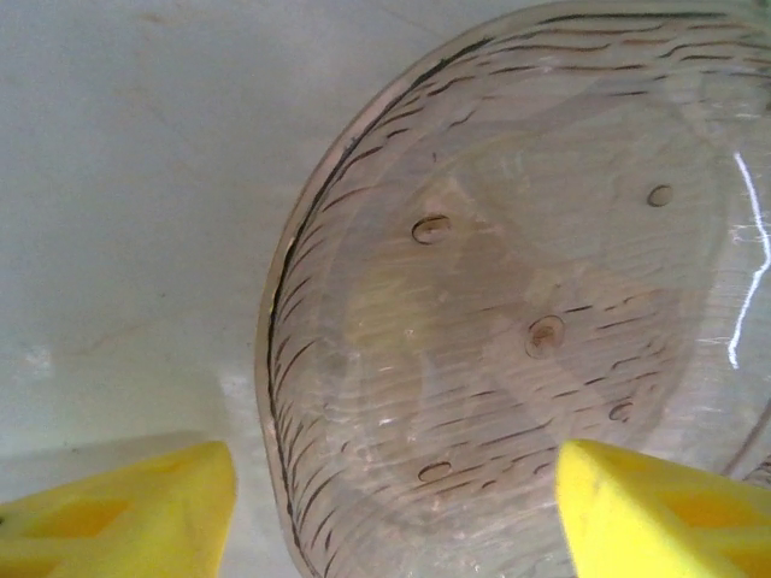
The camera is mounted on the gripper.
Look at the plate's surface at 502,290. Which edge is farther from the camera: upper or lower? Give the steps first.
Normal (right, down, forward): x=0.34, y=0.36, z=-0.87
Result: lower
